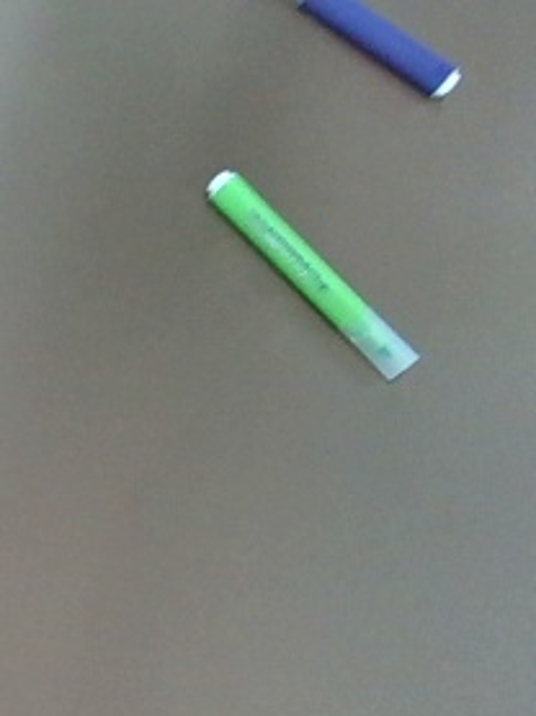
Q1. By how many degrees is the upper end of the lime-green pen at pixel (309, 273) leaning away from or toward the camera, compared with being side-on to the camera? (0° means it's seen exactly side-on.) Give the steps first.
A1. Ends: upper (215, 178); lower (405, 370)
Axis, lower to upper (right, down, forward): x=-0.66, y=-0.75, z=-0.03
Result: 0°

